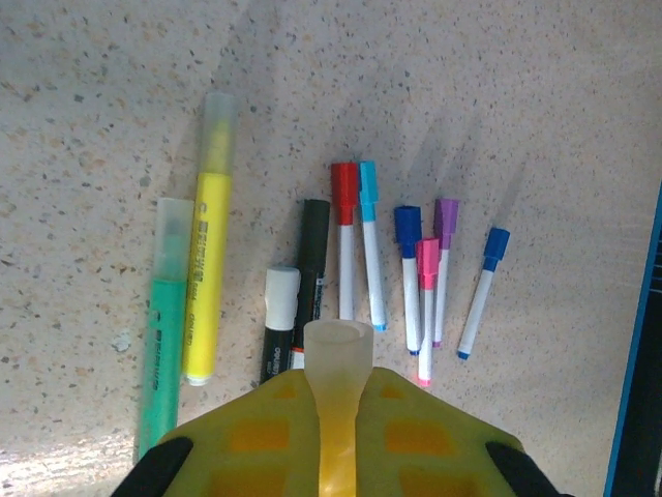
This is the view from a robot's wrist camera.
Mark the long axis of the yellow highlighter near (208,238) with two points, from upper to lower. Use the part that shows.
(223,92) and (194,385)
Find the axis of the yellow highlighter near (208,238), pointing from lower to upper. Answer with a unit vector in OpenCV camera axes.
(0.12, -0.99, -0.07)
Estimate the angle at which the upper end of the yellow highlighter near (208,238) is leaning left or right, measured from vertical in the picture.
right by 6°
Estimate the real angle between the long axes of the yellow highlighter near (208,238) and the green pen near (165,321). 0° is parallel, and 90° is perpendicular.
1°
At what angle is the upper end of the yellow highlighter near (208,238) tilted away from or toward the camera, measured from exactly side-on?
toward the camera by 5°
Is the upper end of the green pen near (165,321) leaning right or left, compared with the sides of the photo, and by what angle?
right by 4°
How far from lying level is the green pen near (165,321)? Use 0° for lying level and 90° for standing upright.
1°
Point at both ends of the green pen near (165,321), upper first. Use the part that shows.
(174,199) and (157,456)
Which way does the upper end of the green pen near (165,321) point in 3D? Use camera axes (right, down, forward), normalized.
(0.10, -0.99, -0.07)
